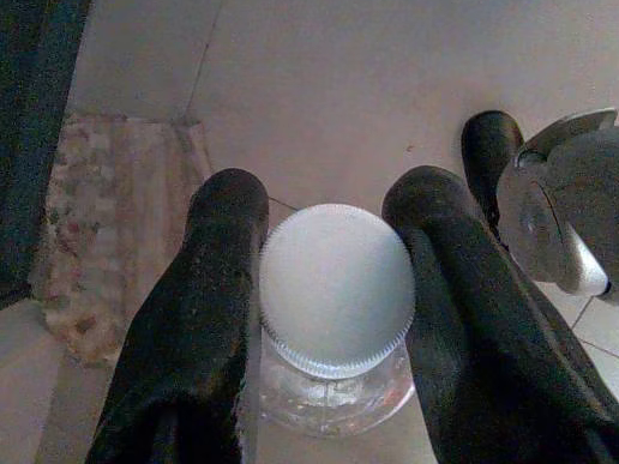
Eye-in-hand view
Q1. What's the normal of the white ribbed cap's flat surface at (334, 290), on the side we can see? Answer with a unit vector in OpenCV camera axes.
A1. (0.05, -0.23, -0.97)

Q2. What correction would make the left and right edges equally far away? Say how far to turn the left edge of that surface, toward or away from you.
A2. Turn it 6° away from me.

